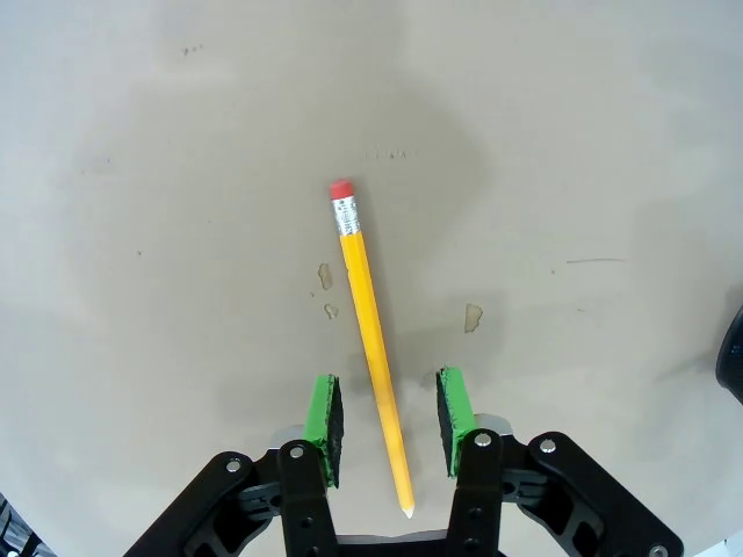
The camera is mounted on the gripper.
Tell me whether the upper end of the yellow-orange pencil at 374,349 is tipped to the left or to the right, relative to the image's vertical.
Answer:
Left.
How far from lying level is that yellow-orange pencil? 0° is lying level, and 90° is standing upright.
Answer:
0 degrees.
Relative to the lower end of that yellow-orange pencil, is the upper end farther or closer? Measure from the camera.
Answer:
Closer.
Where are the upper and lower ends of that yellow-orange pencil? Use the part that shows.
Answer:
339,181 and 410,516
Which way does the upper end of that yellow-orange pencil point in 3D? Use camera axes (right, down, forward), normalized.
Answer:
x=-0.18, y=-0.89, z=-0.41
